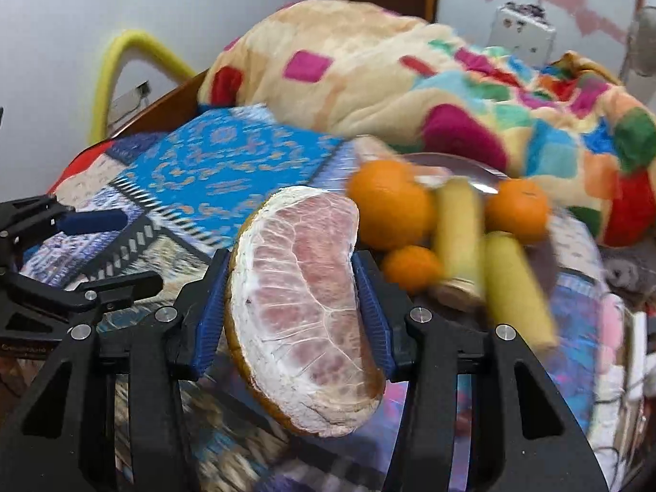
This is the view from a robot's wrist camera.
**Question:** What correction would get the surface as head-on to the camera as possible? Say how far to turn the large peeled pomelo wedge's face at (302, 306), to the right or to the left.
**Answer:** Turn it left by 20 deg.

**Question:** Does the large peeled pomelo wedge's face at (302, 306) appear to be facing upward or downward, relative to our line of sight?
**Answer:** Up.

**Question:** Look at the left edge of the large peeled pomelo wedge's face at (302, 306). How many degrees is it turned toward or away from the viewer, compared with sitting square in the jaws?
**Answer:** Toward by 17 deg.

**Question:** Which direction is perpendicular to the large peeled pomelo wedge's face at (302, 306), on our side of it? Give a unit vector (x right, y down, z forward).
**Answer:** (0.38, -0.51, -0.77)

